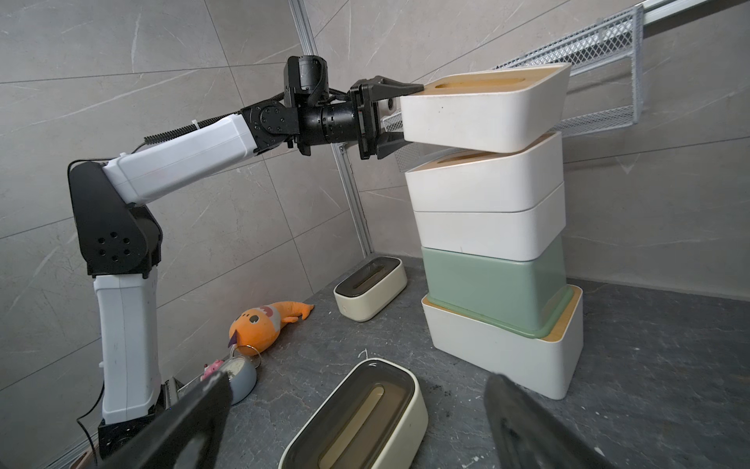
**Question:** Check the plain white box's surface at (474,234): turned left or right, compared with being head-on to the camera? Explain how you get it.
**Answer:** Normal (right, down, forward): [-0.72, 0.40, -0.56]
Result: left

